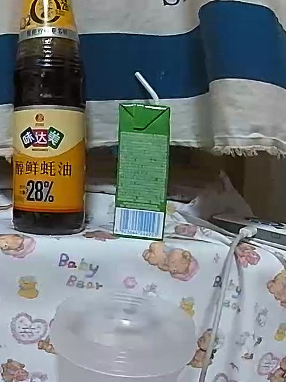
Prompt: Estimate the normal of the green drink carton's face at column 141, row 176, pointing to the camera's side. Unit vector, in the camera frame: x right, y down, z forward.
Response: x=0.02, y=0.06, z=-1.00

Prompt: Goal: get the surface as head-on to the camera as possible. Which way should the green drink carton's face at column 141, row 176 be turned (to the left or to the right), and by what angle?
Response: turn it left by 1 deg

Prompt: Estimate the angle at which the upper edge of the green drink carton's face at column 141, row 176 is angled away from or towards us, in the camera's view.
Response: towards by 1 deg

